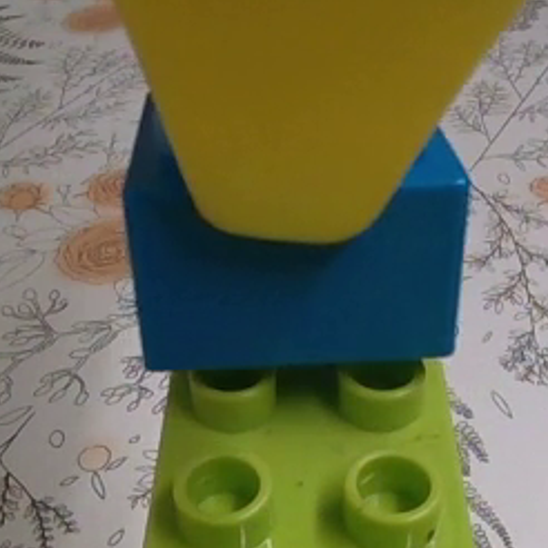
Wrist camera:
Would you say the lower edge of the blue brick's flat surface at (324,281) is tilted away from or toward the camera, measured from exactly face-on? away
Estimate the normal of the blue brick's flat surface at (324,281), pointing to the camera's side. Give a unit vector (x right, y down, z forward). [-0.04, 0.45, -0.89]
